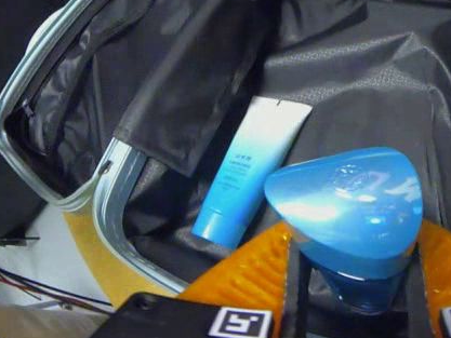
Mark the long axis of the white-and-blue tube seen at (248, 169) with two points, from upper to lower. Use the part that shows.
(285, 95) and (213, 244)

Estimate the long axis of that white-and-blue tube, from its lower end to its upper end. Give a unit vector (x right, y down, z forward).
[0.41, -0.85, 0.32]

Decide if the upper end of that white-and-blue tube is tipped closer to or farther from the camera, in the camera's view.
Farther from the camera.

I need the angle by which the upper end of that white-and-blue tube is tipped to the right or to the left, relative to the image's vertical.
To the right by 26 deg.

